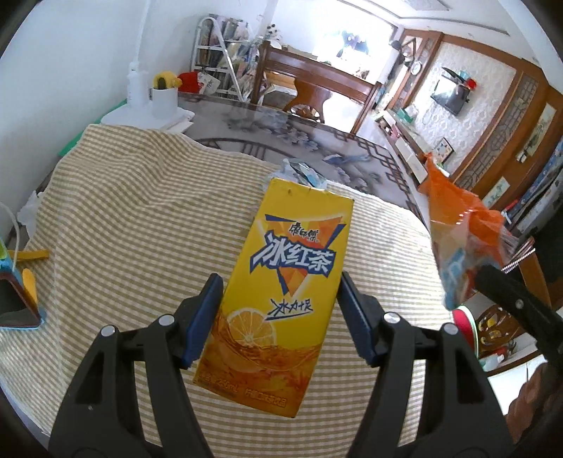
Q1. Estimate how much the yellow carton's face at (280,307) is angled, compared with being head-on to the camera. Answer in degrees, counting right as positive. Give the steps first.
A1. Normal (right, down, forward): [0.02, -0.43, -0.90]
Result: 1

